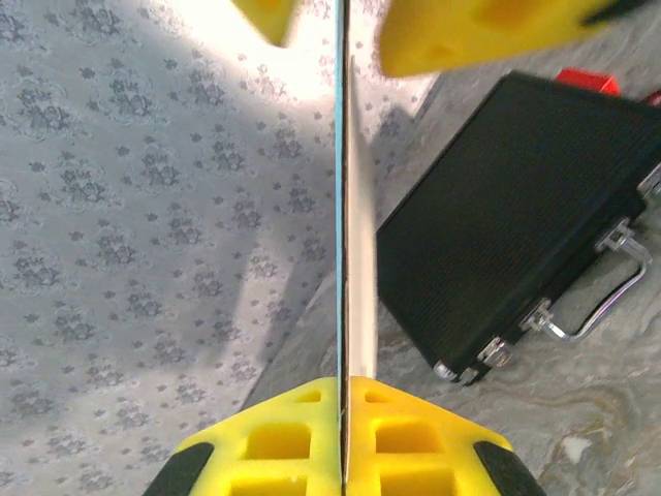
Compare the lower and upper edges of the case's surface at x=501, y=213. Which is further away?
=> upper
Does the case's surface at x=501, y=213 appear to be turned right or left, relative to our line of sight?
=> left
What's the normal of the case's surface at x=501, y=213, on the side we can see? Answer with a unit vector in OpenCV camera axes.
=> x=-0.71, y=-0.37, z=-0.60
